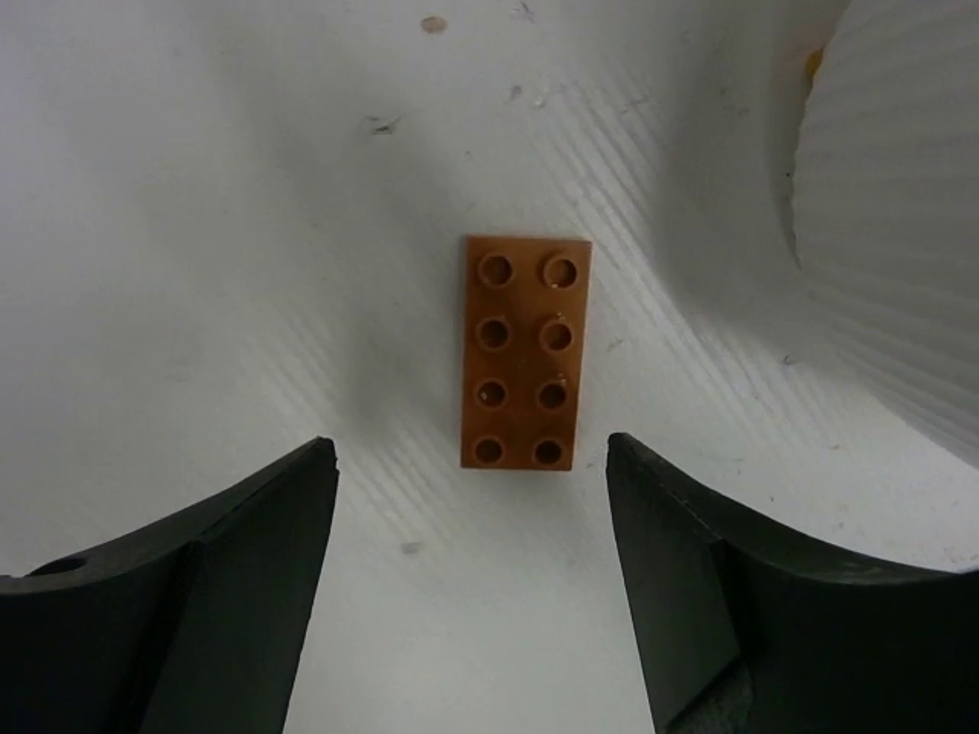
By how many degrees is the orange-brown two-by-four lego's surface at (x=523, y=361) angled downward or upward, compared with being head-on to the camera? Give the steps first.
Normal (right, down, forward): x=0.02, y=0.25, z=-0.97
Result: Down by 14 degrees
